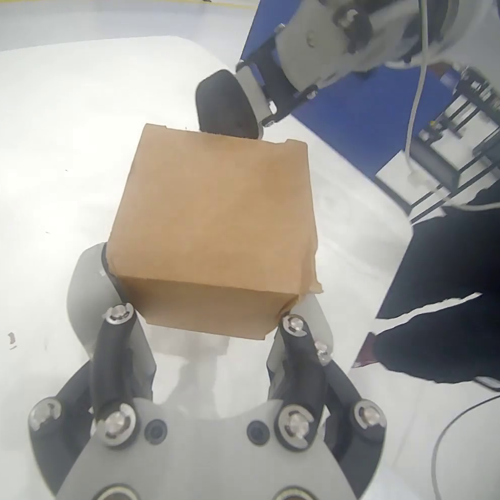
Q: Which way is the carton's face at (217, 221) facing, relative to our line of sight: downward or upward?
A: Upward.
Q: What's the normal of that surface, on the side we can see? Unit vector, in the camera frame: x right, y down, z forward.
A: (0.15, -0.38, -0.91)
